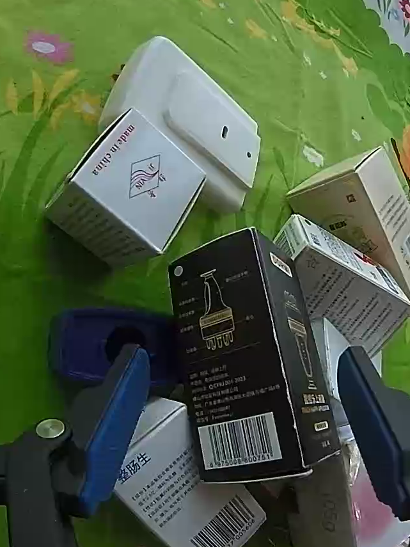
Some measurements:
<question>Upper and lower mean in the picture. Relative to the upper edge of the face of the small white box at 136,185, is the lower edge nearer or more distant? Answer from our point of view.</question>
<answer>Nearer</answer>
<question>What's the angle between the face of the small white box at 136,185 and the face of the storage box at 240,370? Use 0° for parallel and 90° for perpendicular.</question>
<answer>70°</answer>
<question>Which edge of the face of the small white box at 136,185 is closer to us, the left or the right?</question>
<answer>Left</answer>
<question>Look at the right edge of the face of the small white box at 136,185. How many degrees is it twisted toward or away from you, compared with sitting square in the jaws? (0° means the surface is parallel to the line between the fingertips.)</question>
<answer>40° away</answer>
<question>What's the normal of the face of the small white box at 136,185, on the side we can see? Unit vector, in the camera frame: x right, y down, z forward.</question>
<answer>[0.59, -0.13, -0.80]</answer>
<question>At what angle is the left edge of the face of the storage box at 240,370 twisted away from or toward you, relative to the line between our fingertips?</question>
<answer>29° away</answer>
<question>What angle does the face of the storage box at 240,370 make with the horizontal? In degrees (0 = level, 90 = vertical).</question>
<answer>68°</answer>
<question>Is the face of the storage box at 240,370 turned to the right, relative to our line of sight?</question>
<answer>No</answer>
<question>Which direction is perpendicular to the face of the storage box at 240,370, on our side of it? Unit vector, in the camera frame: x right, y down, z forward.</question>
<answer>[-0.54, -0.29, -0.79]</answer>
